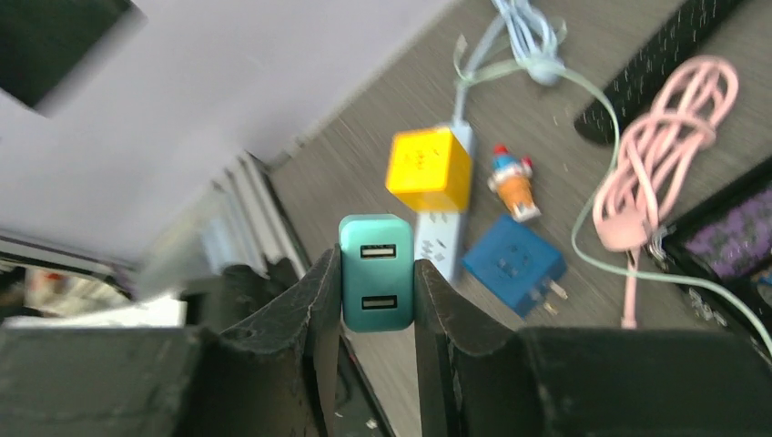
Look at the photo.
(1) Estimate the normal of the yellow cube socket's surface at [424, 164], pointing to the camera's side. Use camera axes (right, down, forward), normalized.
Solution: x=-0.49, y=-0.32, z=-0.82
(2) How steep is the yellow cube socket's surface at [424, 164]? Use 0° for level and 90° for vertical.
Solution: 2 degrees
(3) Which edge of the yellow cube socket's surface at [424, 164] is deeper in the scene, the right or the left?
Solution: left
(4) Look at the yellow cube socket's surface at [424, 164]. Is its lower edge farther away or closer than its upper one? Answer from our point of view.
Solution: closer
